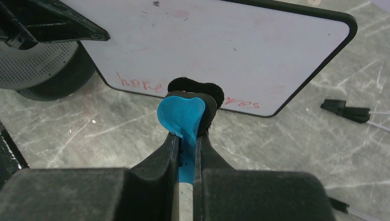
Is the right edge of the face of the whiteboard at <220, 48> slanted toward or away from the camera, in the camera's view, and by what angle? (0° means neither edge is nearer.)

11° toward the camera

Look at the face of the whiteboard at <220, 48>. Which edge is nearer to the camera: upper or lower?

the upper edge

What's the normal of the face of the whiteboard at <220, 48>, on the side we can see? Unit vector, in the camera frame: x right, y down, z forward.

x=-0.20, y=0.88, z=-0.43

